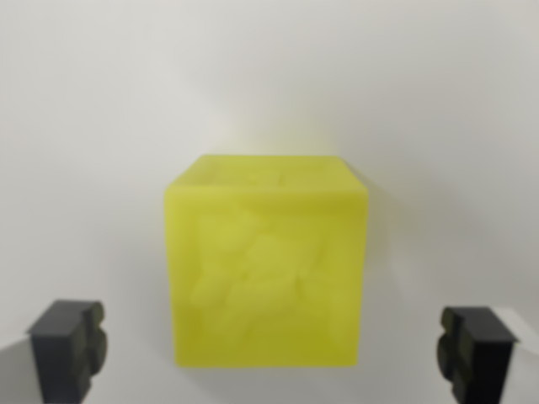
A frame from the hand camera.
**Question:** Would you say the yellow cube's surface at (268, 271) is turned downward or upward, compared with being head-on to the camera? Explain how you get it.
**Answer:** Normal (right, down, forward): x=-0.01, y=0.24, z=-0.97
Result: down

